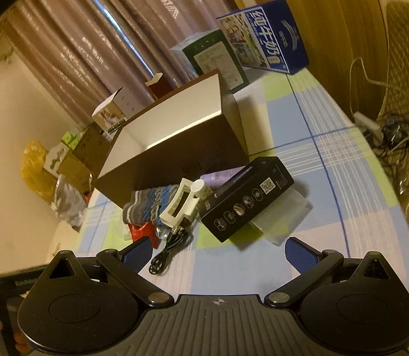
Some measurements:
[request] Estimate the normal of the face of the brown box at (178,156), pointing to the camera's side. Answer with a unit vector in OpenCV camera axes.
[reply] (-0.01, 0.74, -0.67)
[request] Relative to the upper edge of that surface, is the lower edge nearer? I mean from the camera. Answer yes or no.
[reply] No
